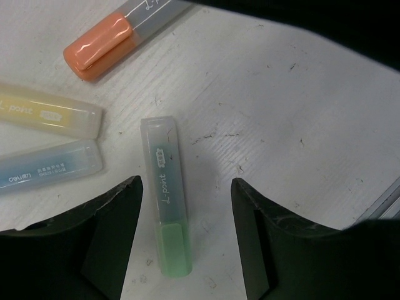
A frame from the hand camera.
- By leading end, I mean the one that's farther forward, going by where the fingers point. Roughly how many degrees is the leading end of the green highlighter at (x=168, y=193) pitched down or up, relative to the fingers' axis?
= Up by 49°.
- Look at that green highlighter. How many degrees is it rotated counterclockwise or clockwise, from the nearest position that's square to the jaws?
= Counterclockwise by 8°.
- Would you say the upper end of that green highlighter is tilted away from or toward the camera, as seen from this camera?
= Toward the camera.
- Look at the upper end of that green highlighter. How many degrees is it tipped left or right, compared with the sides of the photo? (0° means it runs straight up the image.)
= Left by 8°.
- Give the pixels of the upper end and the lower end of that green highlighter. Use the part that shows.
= (x=157, y=116) and (x=179, y=277)
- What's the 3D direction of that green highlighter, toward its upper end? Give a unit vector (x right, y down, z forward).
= (-0.11, -0.98, -0.16)
